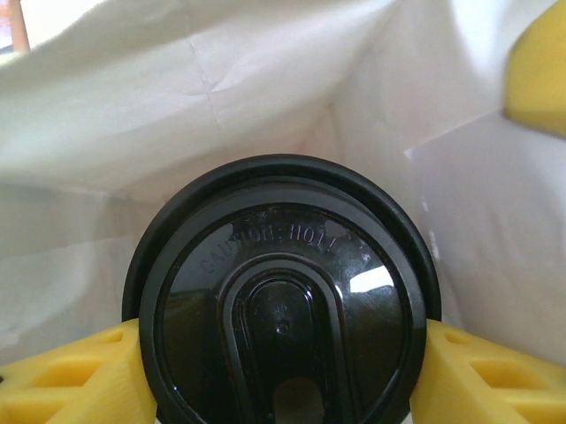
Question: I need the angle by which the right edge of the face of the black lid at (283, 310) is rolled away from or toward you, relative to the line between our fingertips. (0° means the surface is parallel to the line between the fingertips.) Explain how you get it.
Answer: Normal (right, down, forward): (0.04, -0.03, -1.00)
Line between the fingertips: (1.00, -0.02, -0.01)
Result: 3° away

